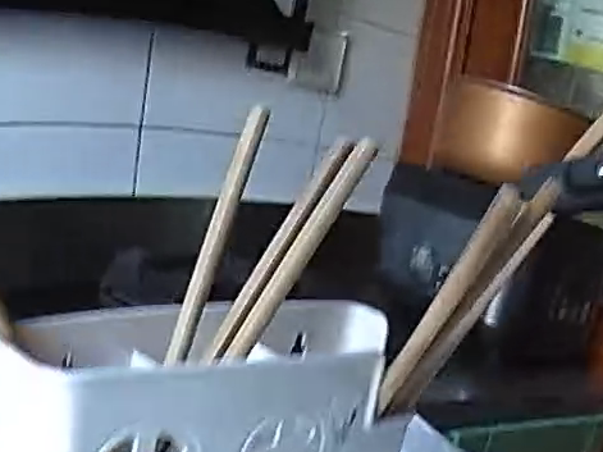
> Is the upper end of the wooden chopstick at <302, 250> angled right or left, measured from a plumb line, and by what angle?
22° right
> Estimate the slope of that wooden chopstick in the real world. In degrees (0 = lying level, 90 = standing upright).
65°
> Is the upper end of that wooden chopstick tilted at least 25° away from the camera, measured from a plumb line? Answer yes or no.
no
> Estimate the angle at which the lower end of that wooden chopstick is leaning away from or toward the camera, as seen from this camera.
4° toward the camera
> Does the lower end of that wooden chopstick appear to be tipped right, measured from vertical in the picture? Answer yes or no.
no
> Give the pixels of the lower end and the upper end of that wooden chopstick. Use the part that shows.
<232, 362> and <373, 141>
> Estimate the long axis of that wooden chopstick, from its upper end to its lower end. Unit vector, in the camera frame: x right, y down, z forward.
x=-0.52, y=0.85, z=-0.10
